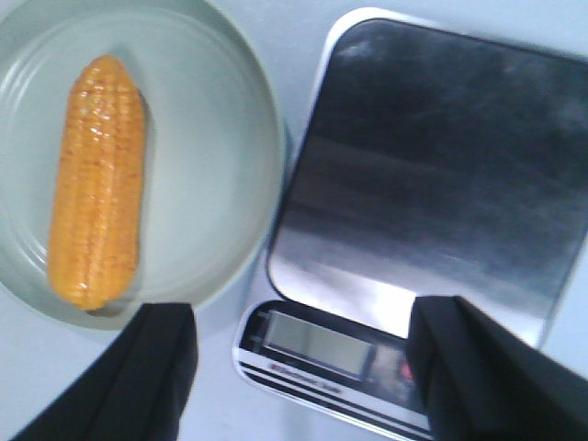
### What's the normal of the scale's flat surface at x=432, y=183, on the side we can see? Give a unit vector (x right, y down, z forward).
x=-0.14, y=0.11, z=-0.98

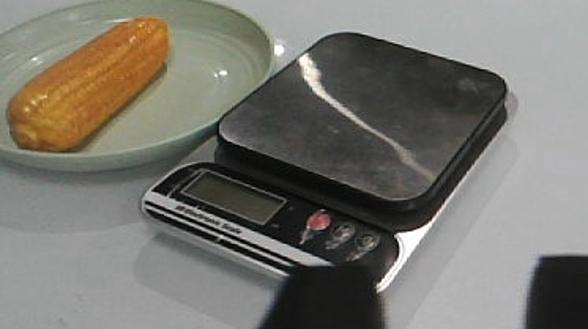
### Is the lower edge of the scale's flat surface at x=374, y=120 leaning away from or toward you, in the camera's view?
Toward me.

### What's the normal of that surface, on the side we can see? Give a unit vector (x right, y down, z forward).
x=-0.07, y=-0.77, z=-0.63

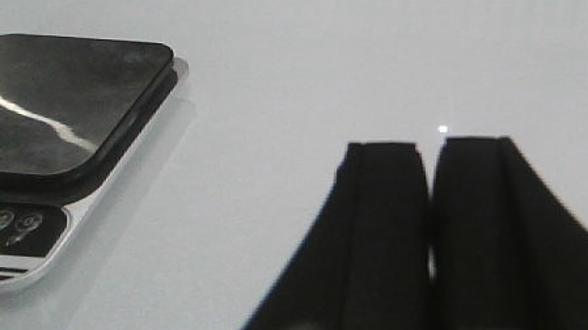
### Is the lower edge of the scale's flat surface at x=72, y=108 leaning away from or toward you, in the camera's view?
Toward me.

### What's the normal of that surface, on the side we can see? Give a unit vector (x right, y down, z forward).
x=-0.04, y=-0.78, z=-0.63

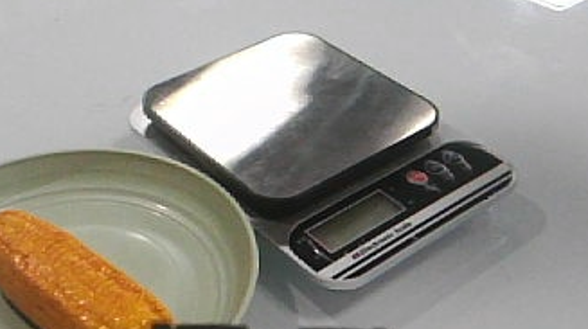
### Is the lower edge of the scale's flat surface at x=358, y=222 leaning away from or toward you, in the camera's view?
Toward me.

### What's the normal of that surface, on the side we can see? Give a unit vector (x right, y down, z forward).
x=0.05, y=-0.75, z=-0.66

